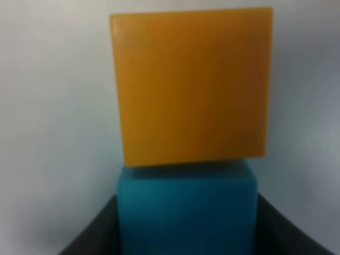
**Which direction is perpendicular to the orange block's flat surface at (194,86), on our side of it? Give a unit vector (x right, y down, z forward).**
[0.07, 0.27, -0.96]

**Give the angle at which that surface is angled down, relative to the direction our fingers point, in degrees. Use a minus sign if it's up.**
-6

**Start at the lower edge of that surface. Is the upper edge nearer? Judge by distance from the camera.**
Yep.

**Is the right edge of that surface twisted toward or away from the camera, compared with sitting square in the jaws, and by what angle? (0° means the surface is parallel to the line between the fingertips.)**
4 degrees away from the camera.

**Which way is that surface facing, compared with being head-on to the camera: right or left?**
Right.

